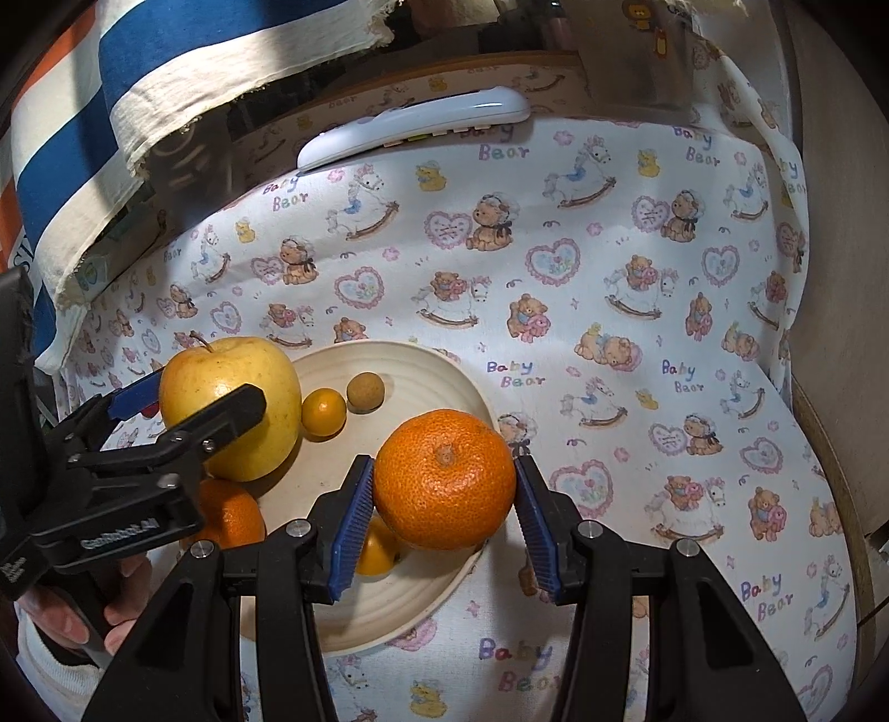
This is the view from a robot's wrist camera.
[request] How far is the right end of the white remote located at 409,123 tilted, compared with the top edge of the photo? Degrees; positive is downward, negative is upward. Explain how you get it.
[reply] Ends: right 529,104; left 293,161
Result: -14
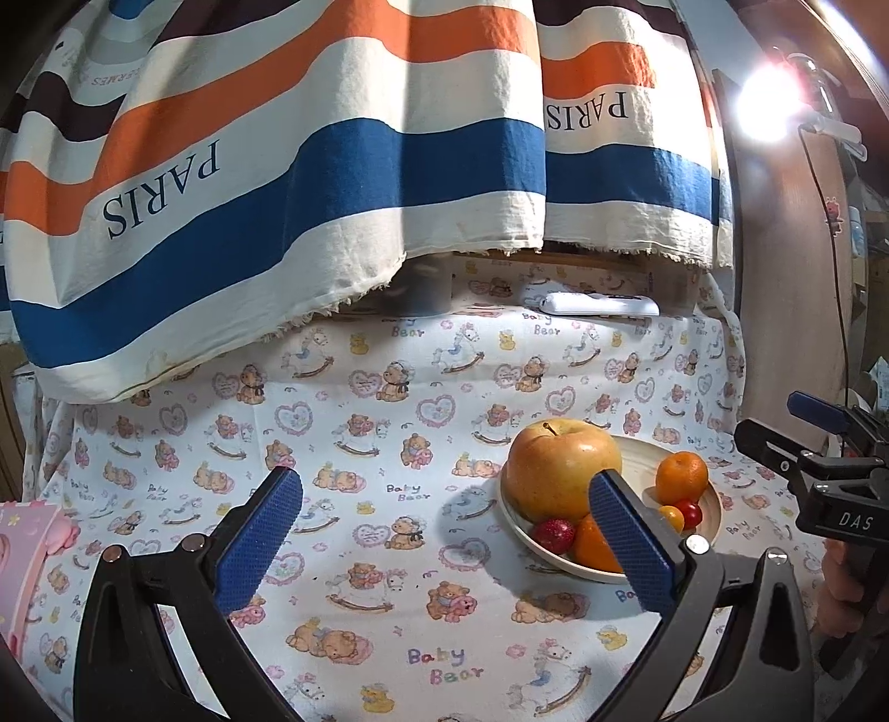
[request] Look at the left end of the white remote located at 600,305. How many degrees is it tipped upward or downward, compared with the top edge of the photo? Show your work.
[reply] Ends: left 540,303; right 659,308
Result: up by 3 degrees
